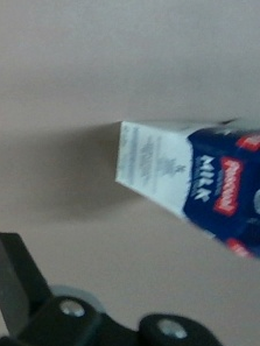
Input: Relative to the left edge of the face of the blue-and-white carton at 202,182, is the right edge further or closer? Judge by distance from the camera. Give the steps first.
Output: Normal (right, down, forward): x=-0.82, y=0.01, z=-0.57
Result: Closer
